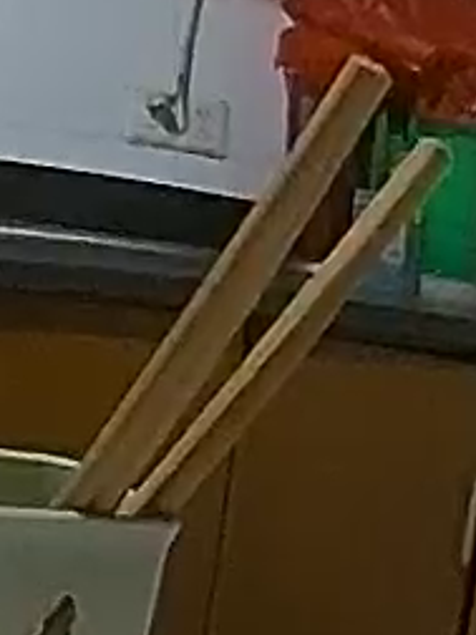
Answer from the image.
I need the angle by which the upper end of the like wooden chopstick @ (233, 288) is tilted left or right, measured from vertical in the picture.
33 deg right
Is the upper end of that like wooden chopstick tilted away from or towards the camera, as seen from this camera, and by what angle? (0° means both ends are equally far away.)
7 deg towards the camera
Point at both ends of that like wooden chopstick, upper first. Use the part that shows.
(374, 63) and (83, 512)
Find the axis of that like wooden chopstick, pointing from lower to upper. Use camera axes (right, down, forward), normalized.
(0.57, -0.81, -0.14)
